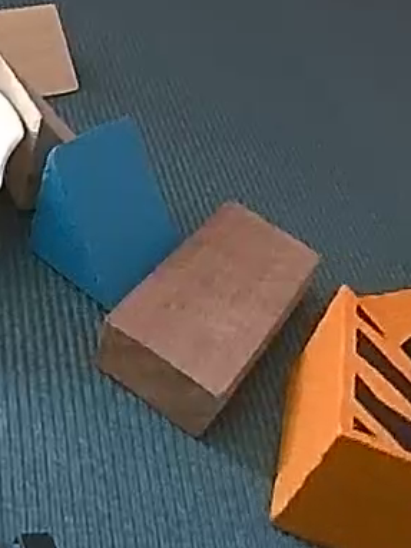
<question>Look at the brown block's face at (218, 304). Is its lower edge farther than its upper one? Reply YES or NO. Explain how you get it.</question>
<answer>Normal (right, down, forward): x=0.32, y=-0.71, z=-0.62
Result: NO</answer>
